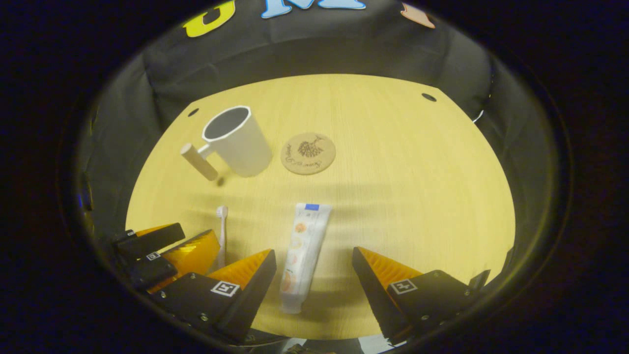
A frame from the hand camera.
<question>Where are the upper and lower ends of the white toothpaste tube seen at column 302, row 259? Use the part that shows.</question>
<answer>column 316, row 202 and column 287, row 313</answer>
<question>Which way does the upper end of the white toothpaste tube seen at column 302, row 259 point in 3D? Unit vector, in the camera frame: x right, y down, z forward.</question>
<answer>(0.21, -0.85, 0.49)</answer>
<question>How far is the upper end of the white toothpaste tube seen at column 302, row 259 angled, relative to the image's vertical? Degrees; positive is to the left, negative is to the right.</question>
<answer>-15</answer>
